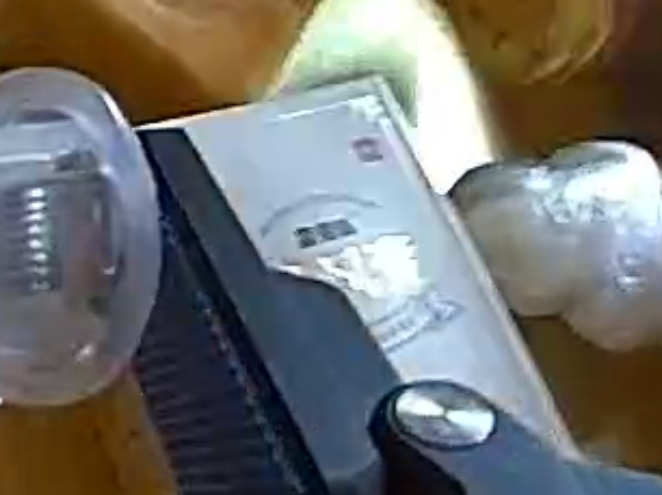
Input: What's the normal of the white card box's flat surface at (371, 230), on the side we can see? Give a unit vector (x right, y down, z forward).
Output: (0.45, -0.49, -0.75)
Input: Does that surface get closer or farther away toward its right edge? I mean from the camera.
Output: Farther away
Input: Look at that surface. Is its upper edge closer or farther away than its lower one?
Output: Farther away
